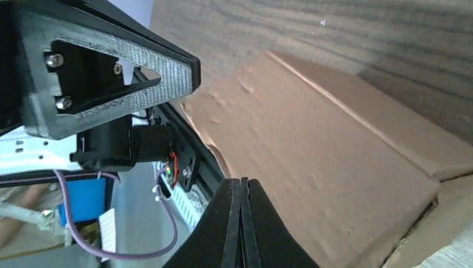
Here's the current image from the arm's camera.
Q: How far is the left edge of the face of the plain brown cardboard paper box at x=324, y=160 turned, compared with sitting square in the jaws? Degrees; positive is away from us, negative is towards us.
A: 14
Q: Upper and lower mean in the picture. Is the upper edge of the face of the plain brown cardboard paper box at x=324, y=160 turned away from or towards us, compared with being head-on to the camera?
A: away
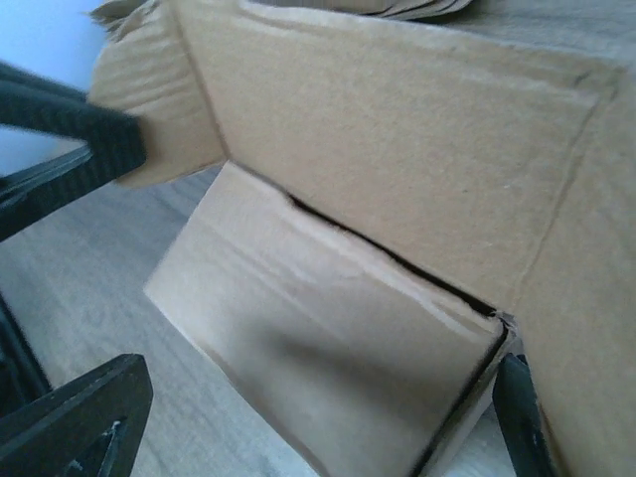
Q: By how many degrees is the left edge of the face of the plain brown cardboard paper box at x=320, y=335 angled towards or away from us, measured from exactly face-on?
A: 25 degrees away
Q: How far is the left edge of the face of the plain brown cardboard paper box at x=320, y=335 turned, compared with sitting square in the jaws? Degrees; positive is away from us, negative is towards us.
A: 25
